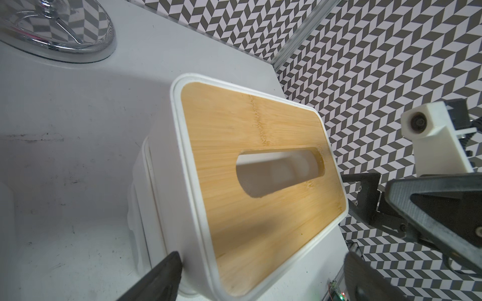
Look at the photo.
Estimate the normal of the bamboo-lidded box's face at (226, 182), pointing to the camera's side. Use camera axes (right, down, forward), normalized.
x=0.58, y=-0.37, z=-0.72
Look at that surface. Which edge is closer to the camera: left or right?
Left
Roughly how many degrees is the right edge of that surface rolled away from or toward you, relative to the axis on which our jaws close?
38 degrees away
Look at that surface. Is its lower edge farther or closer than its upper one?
Closer
